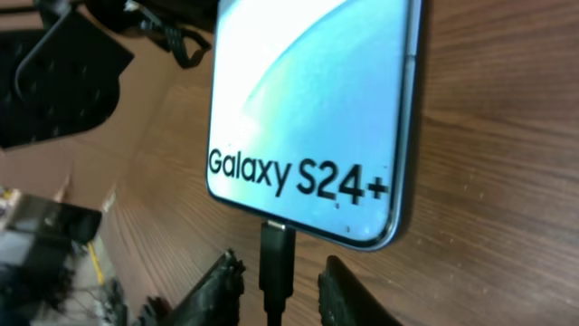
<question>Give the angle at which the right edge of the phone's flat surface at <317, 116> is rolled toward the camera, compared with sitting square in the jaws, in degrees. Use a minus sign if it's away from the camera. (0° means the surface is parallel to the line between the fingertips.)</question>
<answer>43</answer>
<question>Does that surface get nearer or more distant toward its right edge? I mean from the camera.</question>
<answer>Nearer</answer>
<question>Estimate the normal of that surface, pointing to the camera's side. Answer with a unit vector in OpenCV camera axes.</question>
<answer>(-0.68, -0.05, -0.73)</answer>
